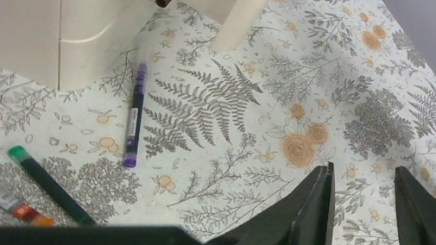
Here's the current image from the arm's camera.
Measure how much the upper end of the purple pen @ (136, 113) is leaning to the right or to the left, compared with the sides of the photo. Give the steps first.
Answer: Ends: upper (143, 61); lower (128, 167)
Result: 8° right
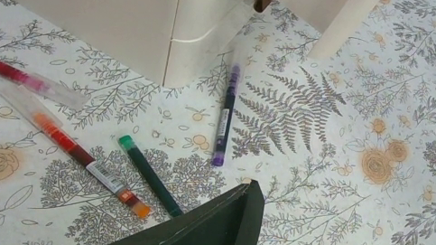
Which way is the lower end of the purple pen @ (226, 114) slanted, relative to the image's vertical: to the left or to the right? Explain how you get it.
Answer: Ends: lower (216, 166); upper (237, 62)
Result: Left
